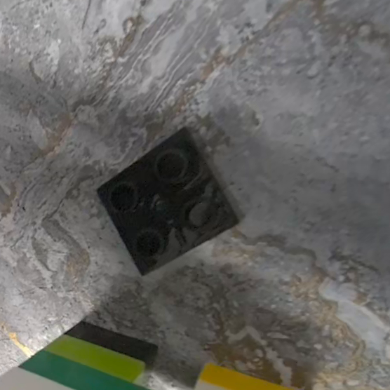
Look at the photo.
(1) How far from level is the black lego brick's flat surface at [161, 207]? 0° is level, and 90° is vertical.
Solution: 6°
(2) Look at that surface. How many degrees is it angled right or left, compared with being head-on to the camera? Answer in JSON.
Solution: {"direction": "left", "degrees": 6}
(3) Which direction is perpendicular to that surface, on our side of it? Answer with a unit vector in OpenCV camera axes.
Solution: (-0.06, 0.10, -0.99)
